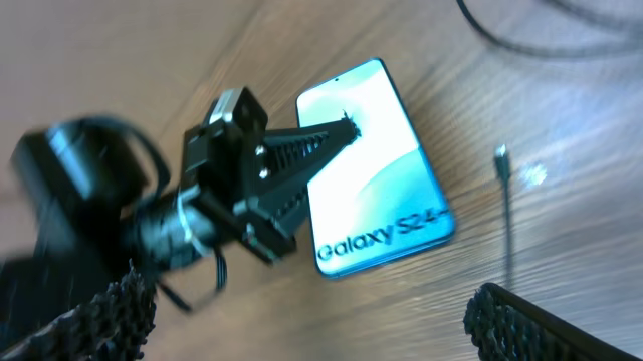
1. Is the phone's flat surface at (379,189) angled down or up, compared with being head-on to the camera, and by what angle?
Up by 26 degrees
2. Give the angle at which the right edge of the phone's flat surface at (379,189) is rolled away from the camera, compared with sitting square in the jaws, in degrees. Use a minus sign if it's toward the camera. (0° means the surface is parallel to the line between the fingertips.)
-24
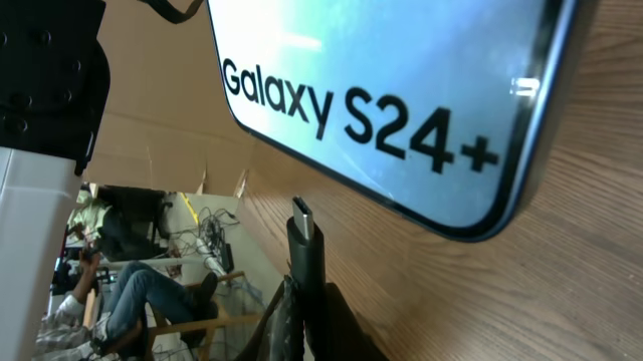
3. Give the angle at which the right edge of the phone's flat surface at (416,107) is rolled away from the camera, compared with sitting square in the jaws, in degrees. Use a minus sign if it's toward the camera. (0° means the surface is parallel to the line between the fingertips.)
-49
